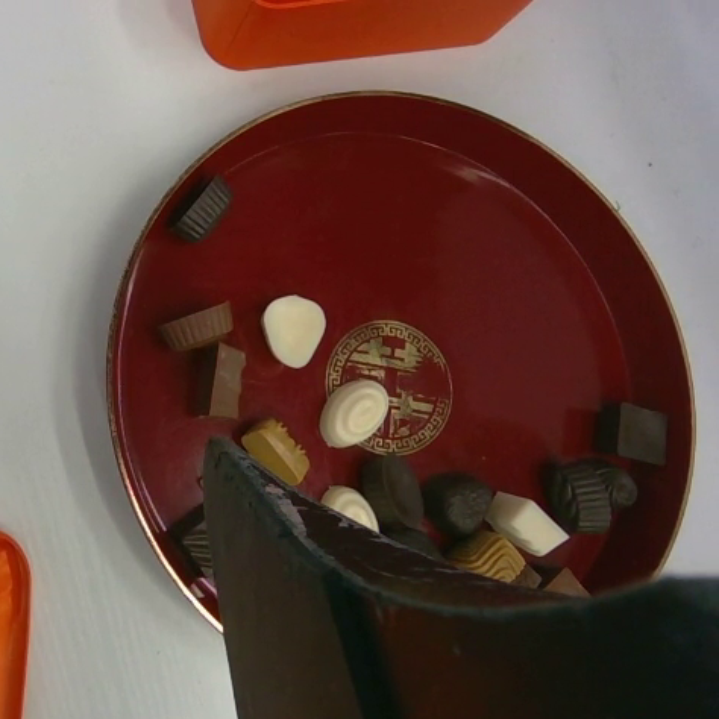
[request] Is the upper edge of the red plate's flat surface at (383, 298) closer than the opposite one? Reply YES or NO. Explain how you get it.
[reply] Normal (right, down, forward): (0.50, -0.16, -0.85)
Result: NO
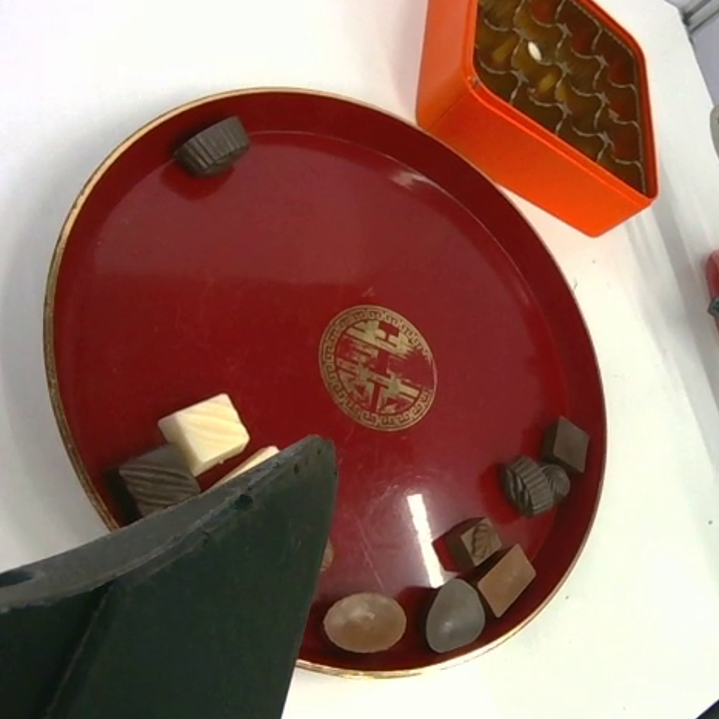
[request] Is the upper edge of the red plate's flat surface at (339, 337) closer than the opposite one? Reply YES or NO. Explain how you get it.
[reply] Normal (right, down, forward): (0.48, -0.34, -0.81)
Result: NO
